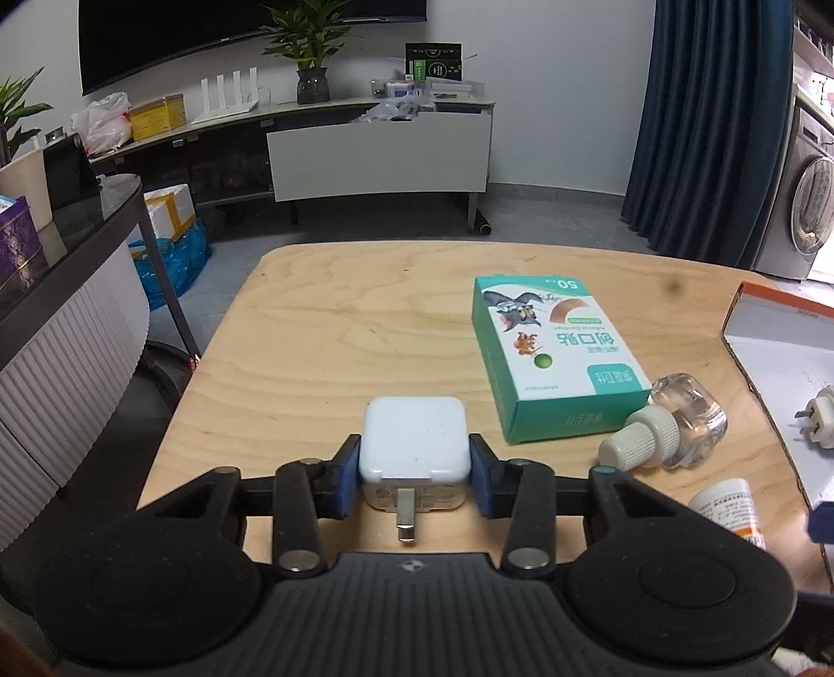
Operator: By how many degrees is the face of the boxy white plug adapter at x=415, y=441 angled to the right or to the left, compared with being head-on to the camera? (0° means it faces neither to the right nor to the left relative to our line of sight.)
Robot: 0 degrees
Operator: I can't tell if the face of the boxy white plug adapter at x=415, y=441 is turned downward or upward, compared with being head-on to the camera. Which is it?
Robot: up
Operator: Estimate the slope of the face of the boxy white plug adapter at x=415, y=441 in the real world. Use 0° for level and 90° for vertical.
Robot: 0 degrees
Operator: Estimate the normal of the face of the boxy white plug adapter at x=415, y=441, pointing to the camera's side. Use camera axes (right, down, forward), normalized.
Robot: [0.00, -0.77, -0.64]
